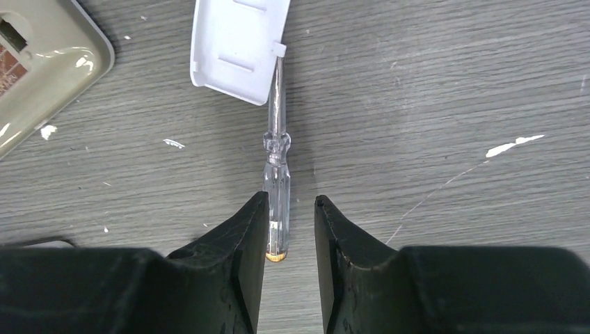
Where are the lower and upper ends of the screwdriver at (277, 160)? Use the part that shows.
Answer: (279, 261) and (276, 57)
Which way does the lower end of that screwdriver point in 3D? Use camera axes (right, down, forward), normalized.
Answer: (-0.01, 0.94, 0.35)
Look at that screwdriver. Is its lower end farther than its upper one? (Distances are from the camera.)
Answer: Yes
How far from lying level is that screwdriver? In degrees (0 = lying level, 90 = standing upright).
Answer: 5°
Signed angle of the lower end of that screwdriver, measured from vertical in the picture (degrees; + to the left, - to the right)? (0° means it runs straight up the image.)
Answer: -1
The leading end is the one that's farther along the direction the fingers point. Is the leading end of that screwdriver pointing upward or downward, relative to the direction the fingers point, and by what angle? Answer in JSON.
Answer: {"direction": "up", "degrees": 60}
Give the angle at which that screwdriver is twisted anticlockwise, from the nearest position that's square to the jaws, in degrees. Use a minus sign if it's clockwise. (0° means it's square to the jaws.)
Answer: 0
